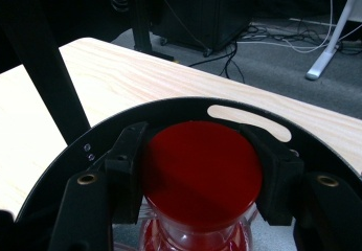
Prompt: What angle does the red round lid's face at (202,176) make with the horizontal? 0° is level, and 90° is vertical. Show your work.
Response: Normal (right, down, forward): (0.01, -0.71, -0.71)
Up: (-0.03, -0.72, -0.69)
Result: 2°

